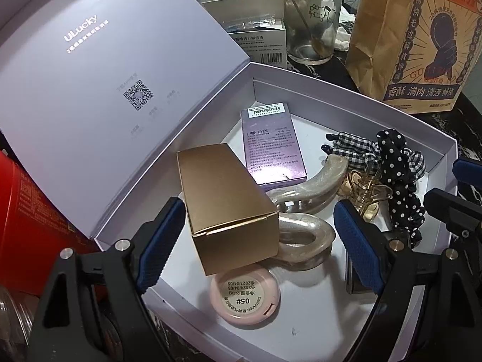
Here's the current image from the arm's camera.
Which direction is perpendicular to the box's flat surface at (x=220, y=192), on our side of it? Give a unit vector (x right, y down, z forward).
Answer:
[-0.12, -0.82, -0.57]
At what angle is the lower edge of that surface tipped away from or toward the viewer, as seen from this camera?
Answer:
53° toward
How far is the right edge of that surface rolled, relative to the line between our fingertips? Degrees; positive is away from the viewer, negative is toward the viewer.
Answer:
-5
